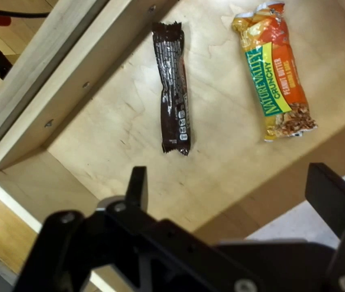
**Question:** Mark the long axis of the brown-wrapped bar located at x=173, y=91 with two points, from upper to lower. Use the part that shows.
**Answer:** x=169, y=21 and x=177, y=156

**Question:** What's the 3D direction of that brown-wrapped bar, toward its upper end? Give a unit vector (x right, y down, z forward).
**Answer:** [-0.06, -0.91, -0.42]

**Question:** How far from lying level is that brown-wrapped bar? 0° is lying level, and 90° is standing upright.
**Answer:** 4 deg.

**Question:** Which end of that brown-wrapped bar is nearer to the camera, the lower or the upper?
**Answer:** Upper.

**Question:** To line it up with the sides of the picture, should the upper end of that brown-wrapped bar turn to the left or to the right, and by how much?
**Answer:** Turn it 4 deg right.

